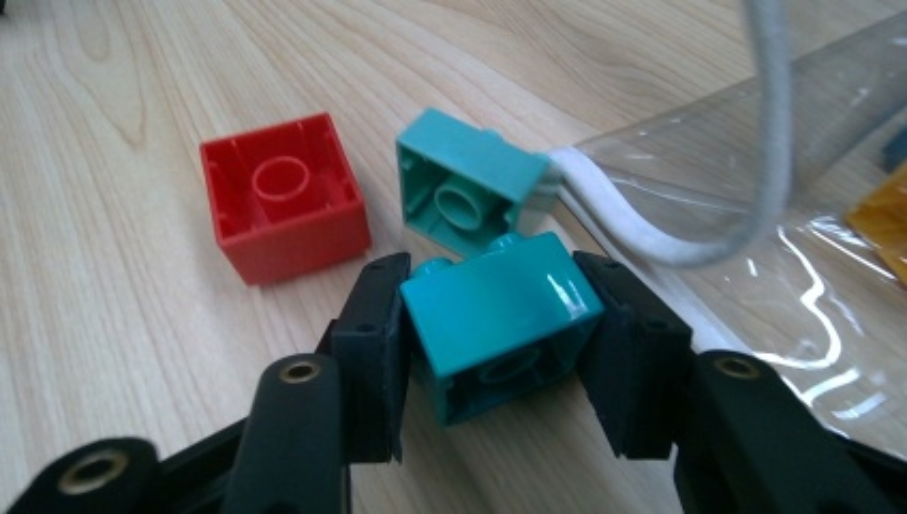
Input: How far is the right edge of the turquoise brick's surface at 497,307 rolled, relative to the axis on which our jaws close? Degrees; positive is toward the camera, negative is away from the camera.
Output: 0
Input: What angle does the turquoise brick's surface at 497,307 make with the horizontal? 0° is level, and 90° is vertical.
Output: 2 deg
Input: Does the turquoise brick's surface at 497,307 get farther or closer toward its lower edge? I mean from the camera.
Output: closer
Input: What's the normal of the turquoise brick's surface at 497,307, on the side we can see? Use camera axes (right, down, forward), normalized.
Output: [0.01, -0.57, -0.82]
